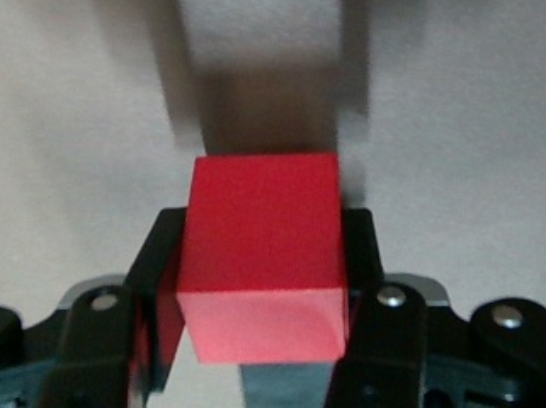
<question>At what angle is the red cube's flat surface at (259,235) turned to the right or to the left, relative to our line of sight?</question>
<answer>left by 5°</answer>
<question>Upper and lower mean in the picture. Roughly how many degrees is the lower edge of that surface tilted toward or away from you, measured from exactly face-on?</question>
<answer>toward by 33°</answer>
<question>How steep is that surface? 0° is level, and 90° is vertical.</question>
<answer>85°</answer>
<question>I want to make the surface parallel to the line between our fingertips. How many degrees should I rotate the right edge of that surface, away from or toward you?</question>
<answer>turn it away from me by 1°</answer>
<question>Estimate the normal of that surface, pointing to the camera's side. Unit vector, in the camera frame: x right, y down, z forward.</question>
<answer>[-0.06, -0.57, -0.82]</answer>
